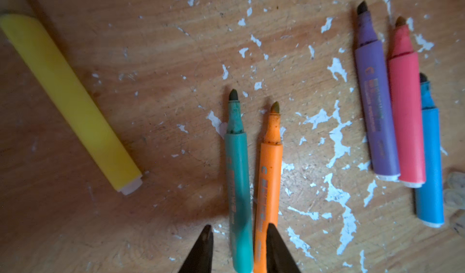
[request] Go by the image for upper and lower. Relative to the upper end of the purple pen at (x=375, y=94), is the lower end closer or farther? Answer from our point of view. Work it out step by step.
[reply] Ends: lower (x=387, y=180); upper (x=362, y=2)
Axis, upper to lower (right, down, forward): (0.29, 0.95, 0.14)
Result: farther
